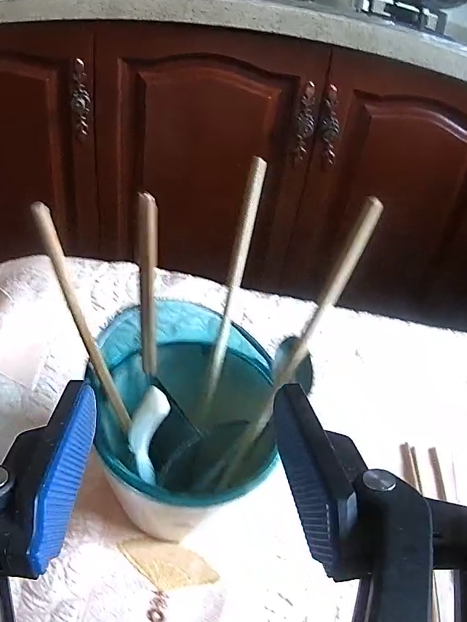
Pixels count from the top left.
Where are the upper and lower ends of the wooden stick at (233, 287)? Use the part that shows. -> (260, 157) and (204, 417)
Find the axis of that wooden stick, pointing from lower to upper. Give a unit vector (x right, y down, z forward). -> x=0.21, y=-0.93, z=-0.30
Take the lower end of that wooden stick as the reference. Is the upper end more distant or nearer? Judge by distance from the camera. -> Nearer.
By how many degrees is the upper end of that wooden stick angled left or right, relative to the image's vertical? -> 12 deg right.
